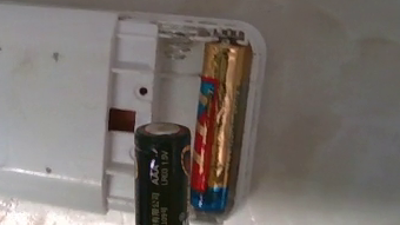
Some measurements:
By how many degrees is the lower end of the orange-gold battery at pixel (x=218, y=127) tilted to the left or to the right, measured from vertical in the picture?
to the left by 7°
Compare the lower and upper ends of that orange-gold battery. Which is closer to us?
the upper end
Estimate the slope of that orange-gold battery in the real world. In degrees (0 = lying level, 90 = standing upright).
1°
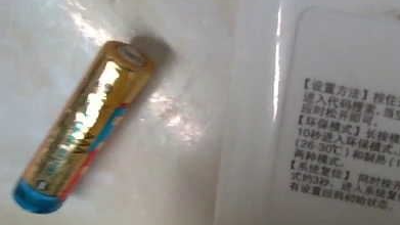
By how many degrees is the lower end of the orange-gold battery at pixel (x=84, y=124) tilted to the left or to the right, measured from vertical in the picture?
to the left by 33°
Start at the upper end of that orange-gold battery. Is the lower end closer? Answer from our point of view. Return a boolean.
false
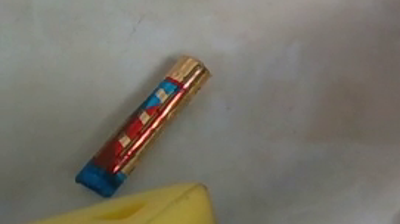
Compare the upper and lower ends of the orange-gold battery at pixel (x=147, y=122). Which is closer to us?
the lower end
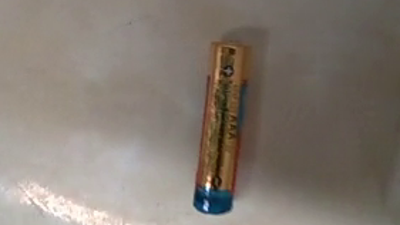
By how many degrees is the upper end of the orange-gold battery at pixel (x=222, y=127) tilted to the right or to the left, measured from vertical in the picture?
to the right by 6°
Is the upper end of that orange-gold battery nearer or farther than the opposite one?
nearer
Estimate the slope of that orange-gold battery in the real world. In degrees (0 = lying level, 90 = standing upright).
1°
